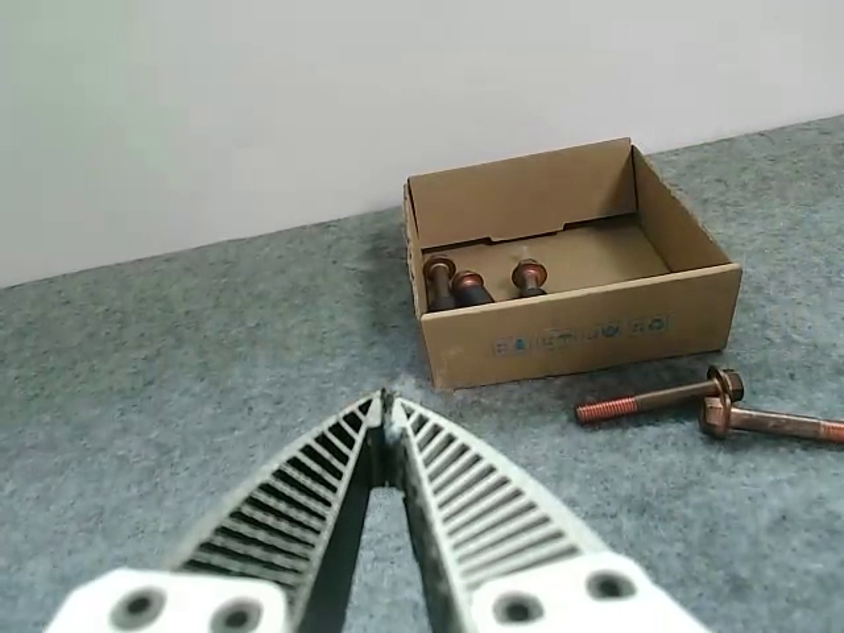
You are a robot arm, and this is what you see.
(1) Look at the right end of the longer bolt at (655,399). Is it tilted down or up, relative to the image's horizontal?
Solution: up
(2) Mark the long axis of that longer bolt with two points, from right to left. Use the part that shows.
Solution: (741,379) and (576,418)
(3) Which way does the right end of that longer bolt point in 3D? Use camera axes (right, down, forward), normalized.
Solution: [0.97, -0.25, -0.08]
